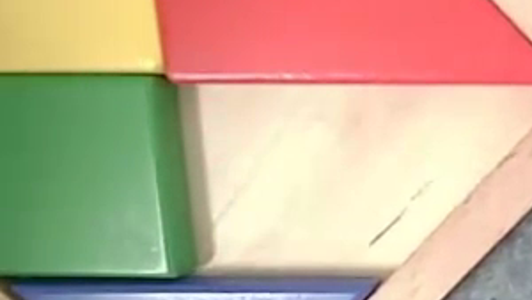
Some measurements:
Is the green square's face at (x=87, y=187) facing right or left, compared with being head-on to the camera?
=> Left
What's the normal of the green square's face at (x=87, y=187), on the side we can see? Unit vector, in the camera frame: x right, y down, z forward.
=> (-0.35, 0.05, -0.94)
